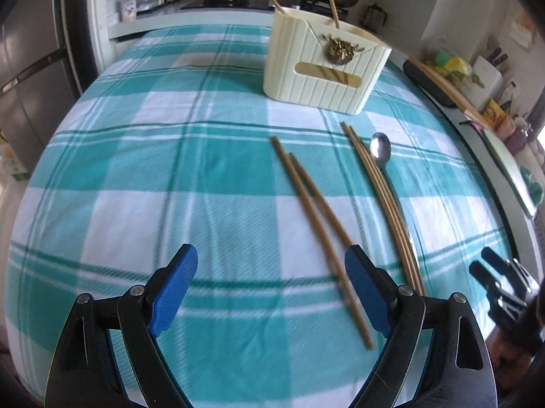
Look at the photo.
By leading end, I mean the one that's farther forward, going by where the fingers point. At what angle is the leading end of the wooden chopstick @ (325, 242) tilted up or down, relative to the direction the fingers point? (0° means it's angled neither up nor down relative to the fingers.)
44° up
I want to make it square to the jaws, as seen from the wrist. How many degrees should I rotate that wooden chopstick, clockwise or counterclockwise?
turn it 27° clockwise
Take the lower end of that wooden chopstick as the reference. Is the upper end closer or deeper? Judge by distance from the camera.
deeper
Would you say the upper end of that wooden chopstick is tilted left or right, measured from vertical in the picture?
left
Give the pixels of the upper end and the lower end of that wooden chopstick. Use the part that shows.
(273, 136) and (371, 349)
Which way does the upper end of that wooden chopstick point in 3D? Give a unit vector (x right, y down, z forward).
(-0.34, -0.84, 0.42)
